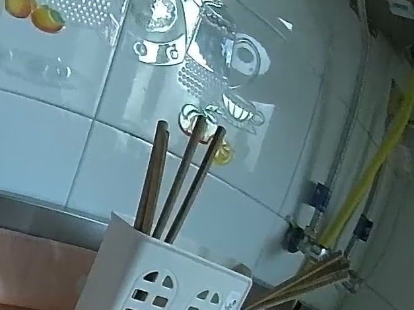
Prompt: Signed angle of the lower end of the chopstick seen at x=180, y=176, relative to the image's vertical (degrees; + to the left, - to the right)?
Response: 21

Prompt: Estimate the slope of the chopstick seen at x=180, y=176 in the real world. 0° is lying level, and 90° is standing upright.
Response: 85°

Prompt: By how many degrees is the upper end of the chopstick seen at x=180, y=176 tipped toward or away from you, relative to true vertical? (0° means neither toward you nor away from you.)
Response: toward me by 5°

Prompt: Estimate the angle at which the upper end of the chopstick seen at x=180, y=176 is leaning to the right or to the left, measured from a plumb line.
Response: 0°

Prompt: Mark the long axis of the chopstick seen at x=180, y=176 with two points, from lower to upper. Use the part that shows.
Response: x=155, y=237 and x=203, y=115

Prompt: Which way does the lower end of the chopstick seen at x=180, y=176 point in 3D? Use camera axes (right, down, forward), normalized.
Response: [-0.41, 0.91, 0.00]

